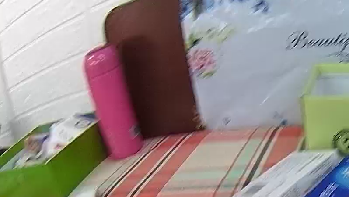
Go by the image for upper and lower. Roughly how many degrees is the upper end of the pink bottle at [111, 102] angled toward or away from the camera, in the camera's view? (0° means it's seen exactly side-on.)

12° toward the camera

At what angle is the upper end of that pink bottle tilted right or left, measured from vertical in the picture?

15° left

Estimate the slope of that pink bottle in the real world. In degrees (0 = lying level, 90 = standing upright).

89°

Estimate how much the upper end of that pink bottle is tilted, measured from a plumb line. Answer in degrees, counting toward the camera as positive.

1

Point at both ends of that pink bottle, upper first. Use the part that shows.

[98, 47] and [128, 156]

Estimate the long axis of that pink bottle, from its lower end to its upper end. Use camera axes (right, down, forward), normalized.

x=-0.25, y=-0.93, z=-0.26

